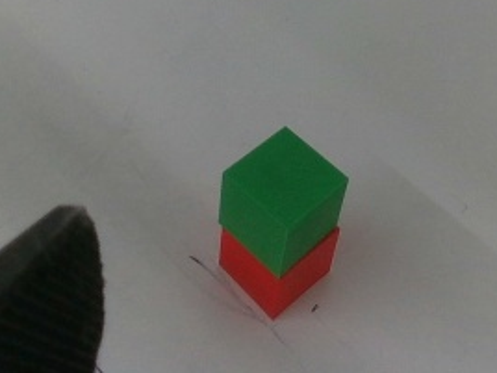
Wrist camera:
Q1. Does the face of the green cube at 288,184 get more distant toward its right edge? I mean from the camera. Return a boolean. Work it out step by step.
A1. Normal (right, down, forward): (0.09, -0.50, -0.86)
Result: true

